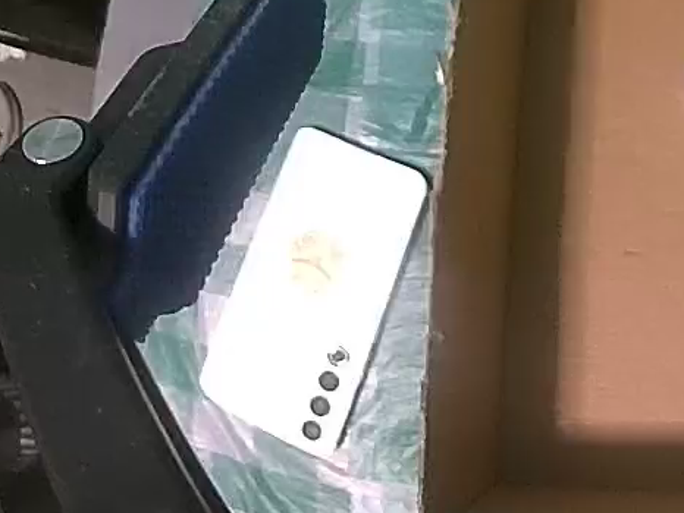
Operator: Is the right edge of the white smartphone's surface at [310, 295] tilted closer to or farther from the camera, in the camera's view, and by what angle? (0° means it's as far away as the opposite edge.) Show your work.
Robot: Normal (right, down, forward): [-0.36, -0.04, -0.93]
Result: 23 degrees closer.
